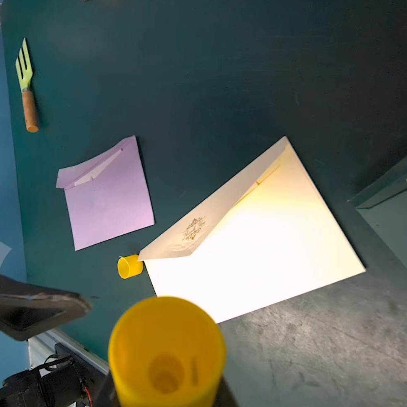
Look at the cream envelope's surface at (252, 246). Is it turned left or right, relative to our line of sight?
Left
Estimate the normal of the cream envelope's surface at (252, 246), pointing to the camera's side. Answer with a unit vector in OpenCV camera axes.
(-0.58, 0.06, -0.81)
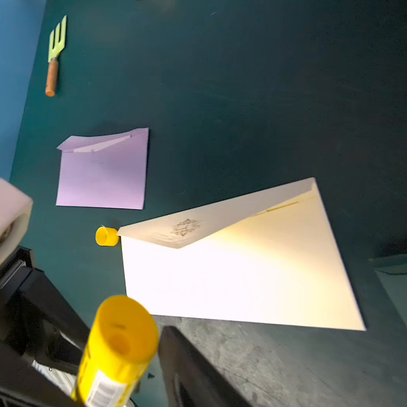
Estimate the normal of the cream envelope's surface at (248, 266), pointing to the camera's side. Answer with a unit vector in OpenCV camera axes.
(-0.45, -0.13, -0.88)
